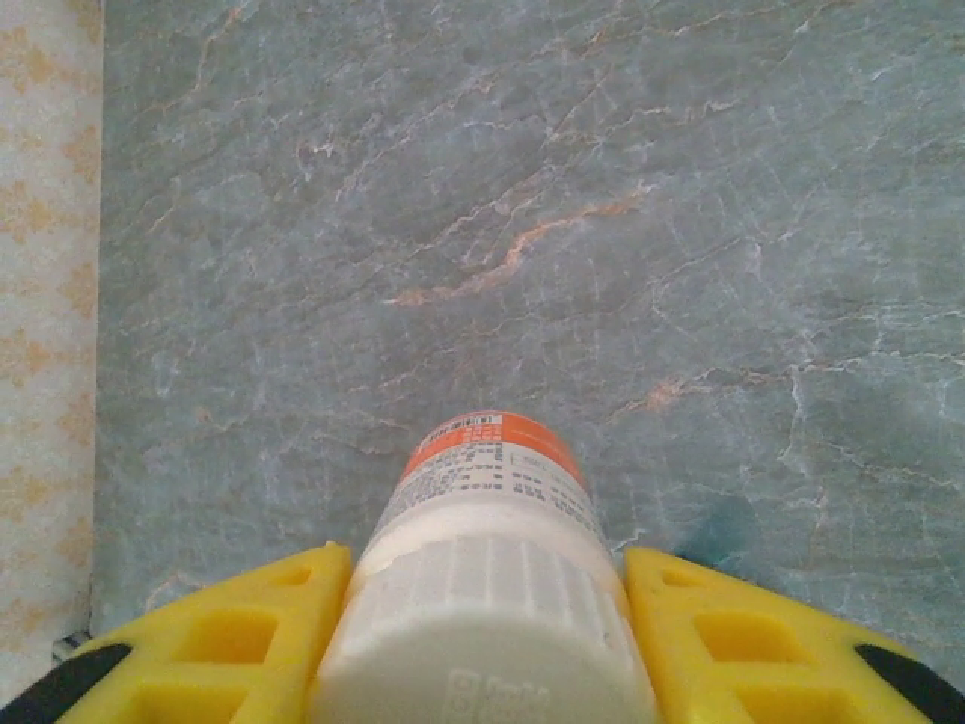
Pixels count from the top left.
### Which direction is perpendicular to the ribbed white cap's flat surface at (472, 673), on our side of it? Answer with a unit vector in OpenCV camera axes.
x=-0.06, y=0.09, z=-0.99

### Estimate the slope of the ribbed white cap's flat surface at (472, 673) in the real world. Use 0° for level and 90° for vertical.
27 degrees.

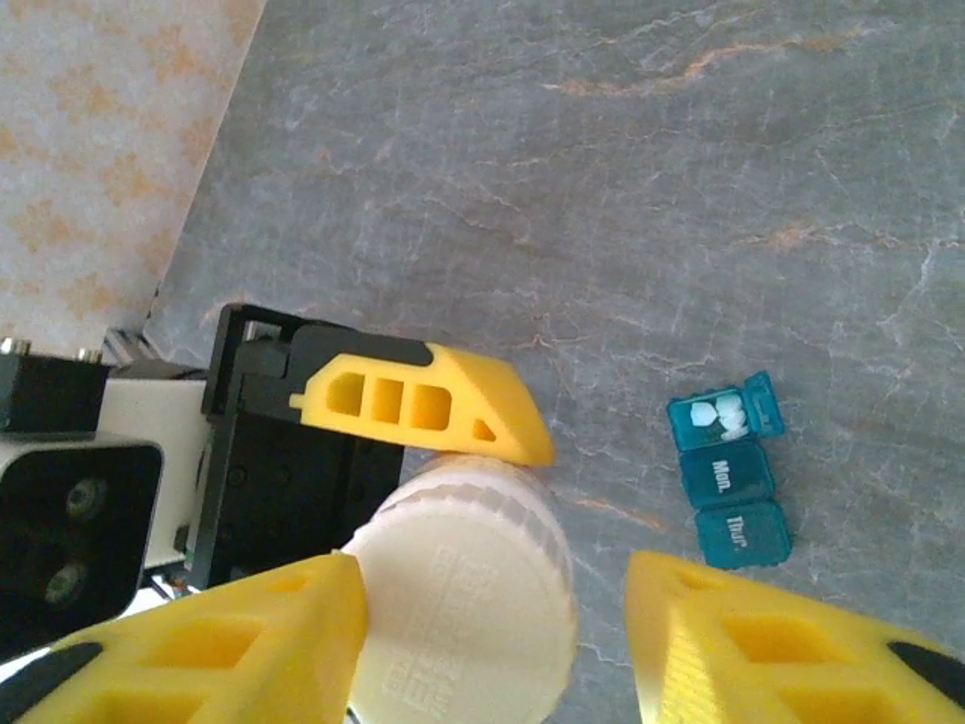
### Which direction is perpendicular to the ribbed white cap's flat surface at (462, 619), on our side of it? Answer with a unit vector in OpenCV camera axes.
x=-0.07, y=-0.05, z=-1.00

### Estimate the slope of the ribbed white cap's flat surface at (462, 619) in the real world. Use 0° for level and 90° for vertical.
30 degrees.

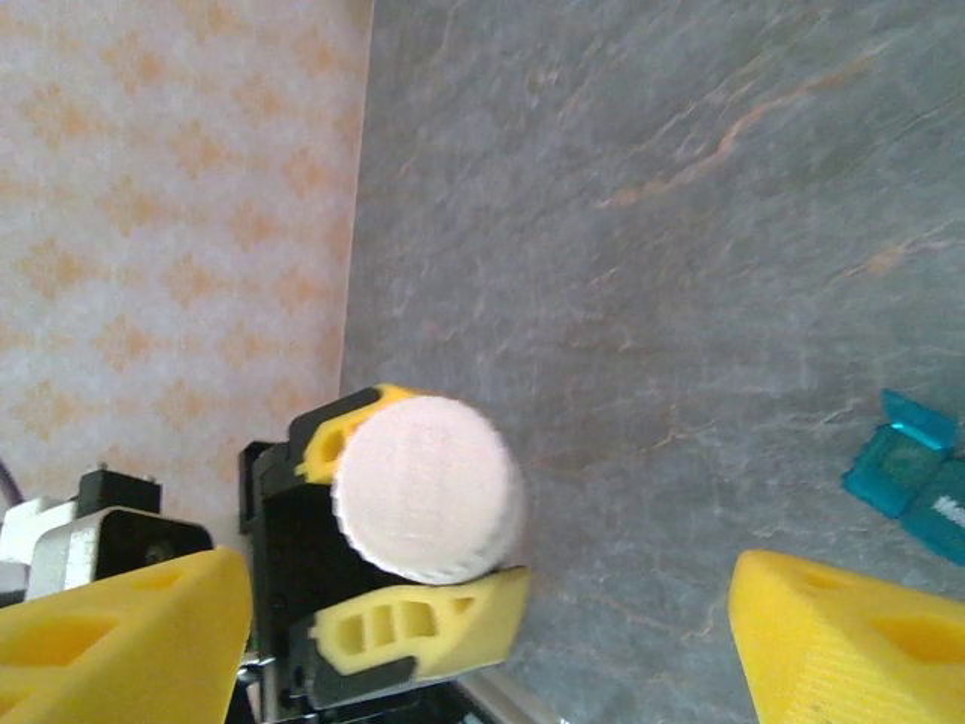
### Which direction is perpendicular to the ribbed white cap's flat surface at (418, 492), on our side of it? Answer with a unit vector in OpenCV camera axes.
x=-0.08, y=-0.30, z=-0.95

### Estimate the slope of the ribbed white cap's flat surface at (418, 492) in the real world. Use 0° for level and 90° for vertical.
47 degrees.

